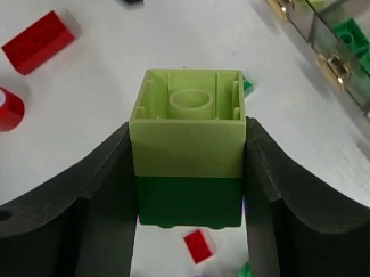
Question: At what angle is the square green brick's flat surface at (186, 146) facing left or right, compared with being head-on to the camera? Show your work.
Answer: Normal (right, down, forward): [-0.09, 0.59, -0.80]
Result: 7° left.

